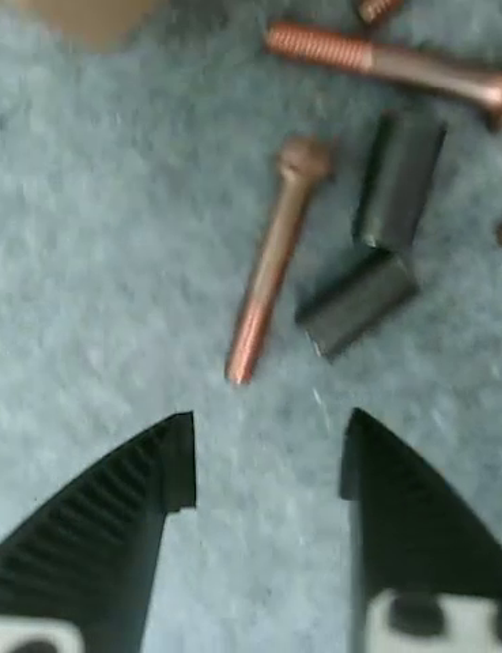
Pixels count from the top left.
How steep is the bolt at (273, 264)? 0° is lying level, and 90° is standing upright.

6 degrees

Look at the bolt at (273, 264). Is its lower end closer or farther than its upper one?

farther

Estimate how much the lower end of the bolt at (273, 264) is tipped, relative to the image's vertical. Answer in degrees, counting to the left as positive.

18

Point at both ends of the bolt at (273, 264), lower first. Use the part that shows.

(234, 383) and (314, 139)

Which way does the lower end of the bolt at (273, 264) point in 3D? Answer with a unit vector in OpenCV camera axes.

(-0.29, 0.89, 0.34)

